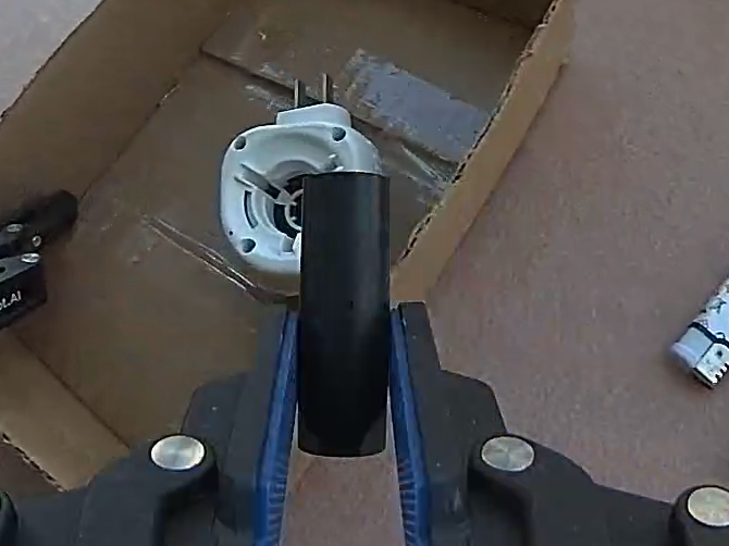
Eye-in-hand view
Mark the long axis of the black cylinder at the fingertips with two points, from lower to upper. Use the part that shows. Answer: <342, 456> and <353, 172>
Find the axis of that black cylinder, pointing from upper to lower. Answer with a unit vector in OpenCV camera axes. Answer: x=-0.04, y=1.00, z=0.04
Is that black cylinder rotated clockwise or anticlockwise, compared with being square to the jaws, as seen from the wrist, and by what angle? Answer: Clockwise by 2 degrees
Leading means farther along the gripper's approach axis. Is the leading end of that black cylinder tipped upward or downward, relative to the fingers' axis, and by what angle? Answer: Up by 67 degrees
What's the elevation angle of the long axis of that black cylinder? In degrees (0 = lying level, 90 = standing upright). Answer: 21 degrees
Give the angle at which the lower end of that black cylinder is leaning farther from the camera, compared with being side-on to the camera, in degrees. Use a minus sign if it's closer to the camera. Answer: 6
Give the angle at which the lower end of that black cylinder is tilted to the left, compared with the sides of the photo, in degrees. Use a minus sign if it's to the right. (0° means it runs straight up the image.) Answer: 2
